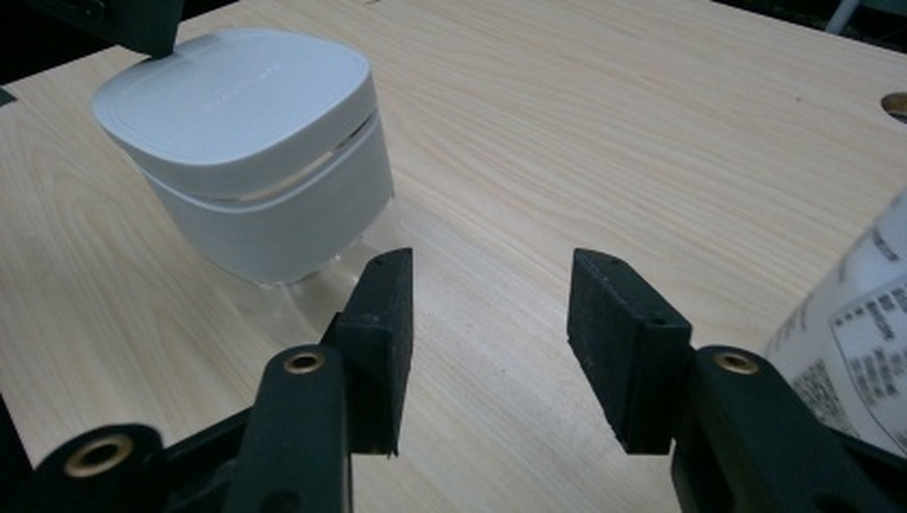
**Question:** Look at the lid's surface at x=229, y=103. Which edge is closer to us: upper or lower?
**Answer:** The lower edge

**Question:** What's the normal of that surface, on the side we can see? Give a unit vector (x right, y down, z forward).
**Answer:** (-0.03, -0.64, -0.77)

